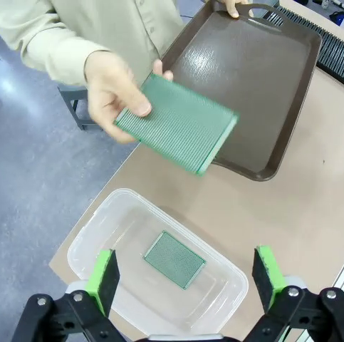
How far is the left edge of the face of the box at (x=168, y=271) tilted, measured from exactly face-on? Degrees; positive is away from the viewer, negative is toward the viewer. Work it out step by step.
Normal (right, down, forward): [-0.10, -0.27, -0.96]
Result: 7
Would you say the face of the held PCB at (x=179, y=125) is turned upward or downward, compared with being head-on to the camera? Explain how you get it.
Normal (right, down, forward): [-0.14, -0.18, -0.97]
Result: Up
